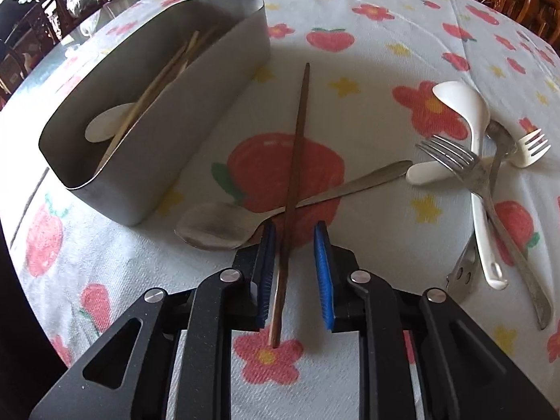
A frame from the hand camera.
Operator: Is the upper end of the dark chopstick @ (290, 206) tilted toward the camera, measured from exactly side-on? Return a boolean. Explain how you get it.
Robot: Ends: upper (308, 62); lower (273, 348)
Axis, lower to upper (right, down, forward): (0.13, -0.92, 0.36)
Result: False
